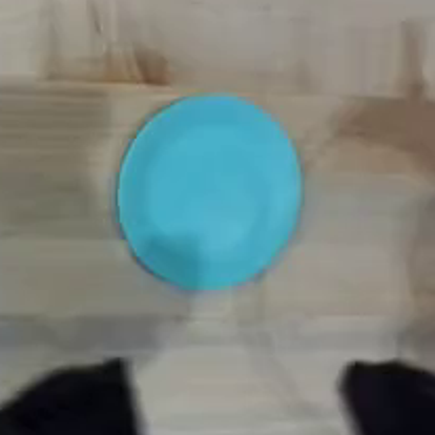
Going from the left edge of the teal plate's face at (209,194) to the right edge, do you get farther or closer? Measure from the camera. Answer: Farther.
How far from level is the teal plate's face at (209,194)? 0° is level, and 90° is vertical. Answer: 2 deg.
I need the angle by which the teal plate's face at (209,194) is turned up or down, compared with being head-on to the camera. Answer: 2 deg down.
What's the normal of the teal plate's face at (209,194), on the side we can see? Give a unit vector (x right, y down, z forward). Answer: x=0.32, y=0.06, z=-0.95
